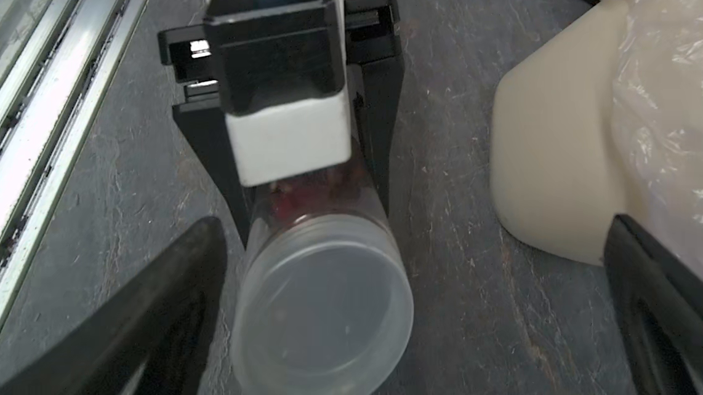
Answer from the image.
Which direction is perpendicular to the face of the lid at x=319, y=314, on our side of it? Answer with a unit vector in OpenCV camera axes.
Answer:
x=0.25, y=0.51, z=-0.82
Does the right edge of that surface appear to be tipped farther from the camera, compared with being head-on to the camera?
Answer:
yes
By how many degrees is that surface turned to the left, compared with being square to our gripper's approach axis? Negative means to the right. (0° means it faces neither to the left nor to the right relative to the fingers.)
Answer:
-23
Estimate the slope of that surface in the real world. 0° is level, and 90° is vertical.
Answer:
38 deg
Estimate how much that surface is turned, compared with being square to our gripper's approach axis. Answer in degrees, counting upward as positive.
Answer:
16
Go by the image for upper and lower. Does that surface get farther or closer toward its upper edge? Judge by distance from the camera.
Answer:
closer
